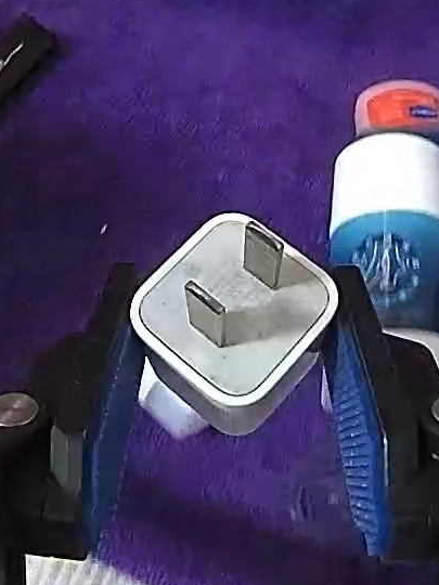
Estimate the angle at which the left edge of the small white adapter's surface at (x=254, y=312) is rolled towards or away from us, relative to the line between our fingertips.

towards us by 2°

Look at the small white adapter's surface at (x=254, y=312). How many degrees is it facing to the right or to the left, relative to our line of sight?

to the right by 4°

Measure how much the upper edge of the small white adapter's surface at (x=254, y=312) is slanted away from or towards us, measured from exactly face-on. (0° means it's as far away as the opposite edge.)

away from us by 18°

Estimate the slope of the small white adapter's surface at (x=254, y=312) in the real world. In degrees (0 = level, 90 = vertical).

6°

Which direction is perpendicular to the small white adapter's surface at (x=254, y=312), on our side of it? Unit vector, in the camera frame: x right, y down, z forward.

[0.02, -0.34, -0.94]

